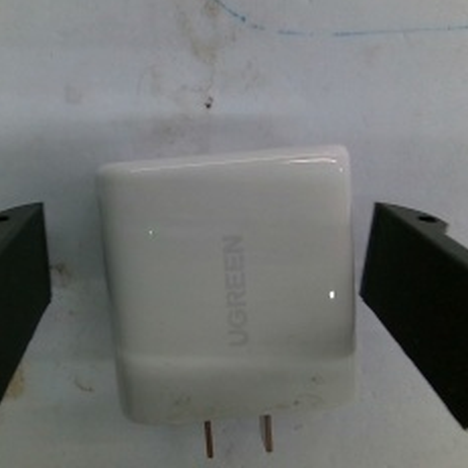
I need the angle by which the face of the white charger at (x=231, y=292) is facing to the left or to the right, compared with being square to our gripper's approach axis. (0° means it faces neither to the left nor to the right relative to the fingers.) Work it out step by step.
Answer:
Normal (right, down, forward): x=0.12, y=0.13, z=-0.98
Fingers: x=-0.14, y=-0.32, z=0.94
Result: 1 degree left
